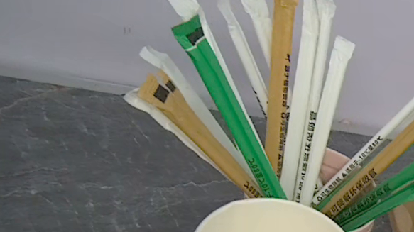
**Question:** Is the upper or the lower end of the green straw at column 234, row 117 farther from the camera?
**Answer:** Lower

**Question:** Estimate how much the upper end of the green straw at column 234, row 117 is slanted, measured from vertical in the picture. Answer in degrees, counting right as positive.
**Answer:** -27

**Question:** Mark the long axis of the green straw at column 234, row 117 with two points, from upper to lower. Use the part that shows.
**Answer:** column 183, row 19 and column 277, row 200

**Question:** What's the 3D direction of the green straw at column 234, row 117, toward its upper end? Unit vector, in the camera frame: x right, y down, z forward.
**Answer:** x=-0.36, y=-0.78, z=-0.51

